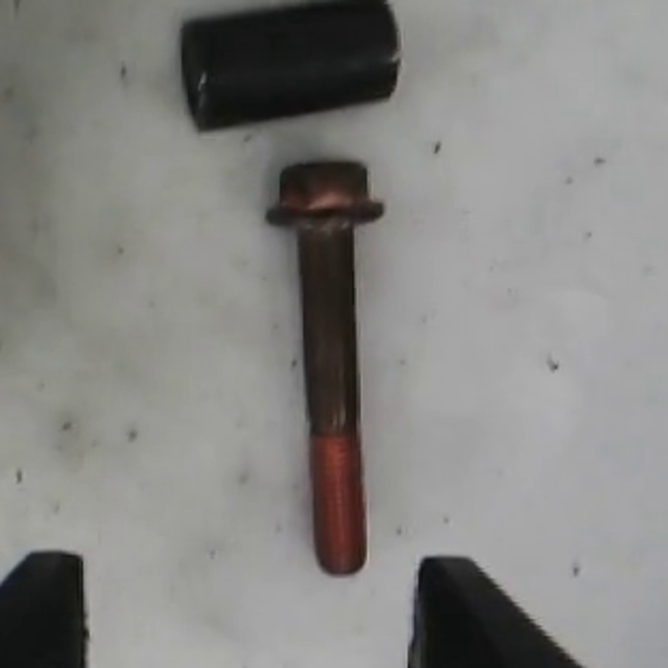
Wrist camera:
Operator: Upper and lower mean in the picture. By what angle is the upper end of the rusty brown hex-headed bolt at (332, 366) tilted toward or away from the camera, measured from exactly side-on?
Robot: Toward by 20 deg
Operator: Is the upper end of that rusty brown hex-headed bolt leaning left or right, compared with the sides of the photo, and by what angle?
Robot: Left by 3 deg
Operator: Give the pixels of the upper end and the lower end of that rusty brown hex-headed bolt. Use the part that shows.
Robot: (321, 162) and (344, 575)
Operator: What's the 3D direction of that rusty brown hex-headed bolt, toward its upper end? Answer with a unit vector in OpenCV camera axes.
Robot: (-0.05, -0.95, -0.30)
